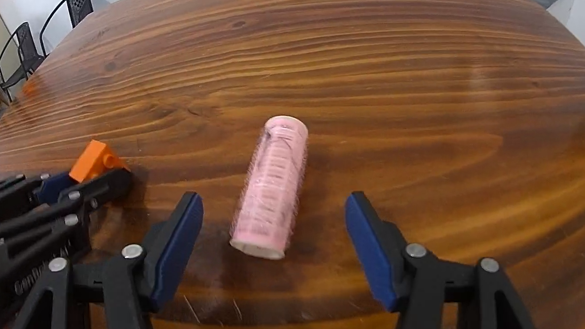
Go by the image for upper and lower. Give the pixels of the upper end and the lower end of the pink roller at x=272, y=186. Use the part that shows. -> x=286, y=115 and x=258, y=256
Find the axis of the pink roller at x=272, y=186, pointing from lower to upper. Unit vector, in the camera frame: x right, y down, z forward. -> (0.13, -0.85, 0.52)
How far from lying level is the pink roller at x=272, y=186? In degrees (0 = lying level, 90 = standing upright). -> 1 degree
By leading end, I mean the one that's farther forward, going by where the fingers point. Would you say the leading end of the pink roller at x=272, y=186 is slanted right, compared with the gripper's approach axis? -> yes
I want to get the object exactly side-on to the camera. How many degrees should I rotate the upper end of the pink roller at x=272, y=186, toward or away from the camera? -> turn it 28 degrees toward the camera
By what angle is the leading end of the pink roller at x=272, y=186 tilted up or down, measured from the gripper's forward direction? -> 36 degrees up
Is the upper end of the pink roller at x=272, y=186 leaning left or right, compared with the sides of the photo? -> right
